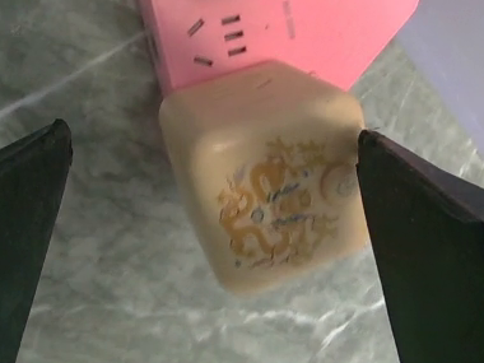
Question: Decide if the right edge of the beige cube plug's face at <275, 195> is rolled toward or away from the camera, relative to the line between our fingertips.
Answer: away from the camera

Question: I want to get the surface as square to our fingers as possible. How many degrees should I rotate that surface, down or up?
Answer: turn it 43° down

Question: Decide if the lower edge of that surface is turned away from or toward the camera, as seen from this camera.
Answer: away from the camera

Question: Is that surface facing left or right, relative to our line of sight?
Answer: right

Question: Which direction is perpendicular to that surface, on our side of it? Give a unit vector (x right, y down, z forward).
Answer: (0.28, 0.31, -0.91)

